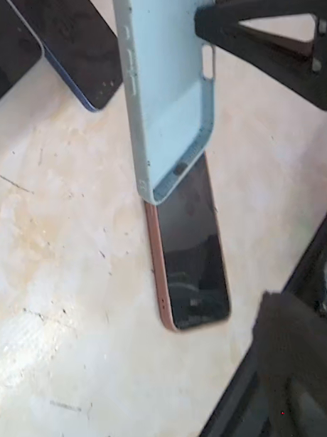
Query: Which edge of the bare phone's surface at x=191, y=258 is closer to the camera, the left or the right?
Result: left
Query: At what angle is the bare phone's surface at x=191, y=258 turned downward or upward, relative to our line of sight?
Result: up by 3 degrees
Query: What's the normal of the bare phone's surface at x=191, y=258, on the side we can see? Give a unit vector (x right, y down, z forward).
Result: x=0.70, y=-0.08, z=-0.71
